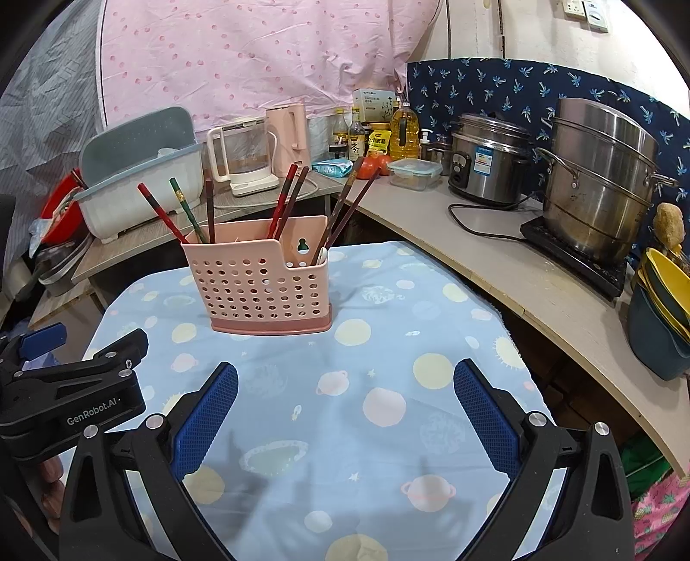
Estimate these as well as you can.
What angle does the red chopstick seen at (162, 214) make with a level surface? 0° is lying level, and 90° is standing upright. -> 68°
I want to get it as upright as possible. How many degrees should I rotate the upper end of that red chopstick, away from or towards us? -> turn it towards us by 7°
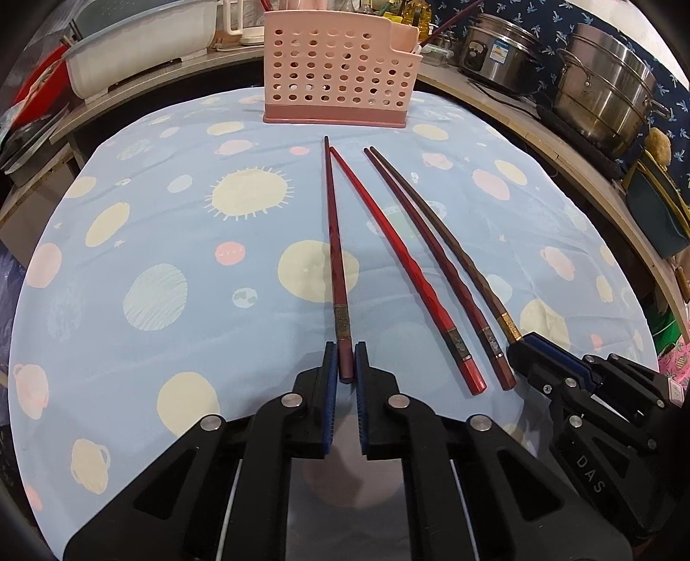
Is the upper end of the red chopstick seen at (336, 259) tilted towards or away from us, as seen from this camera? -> away from us
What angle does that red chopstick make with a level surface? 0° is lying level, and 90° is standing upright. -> 0°
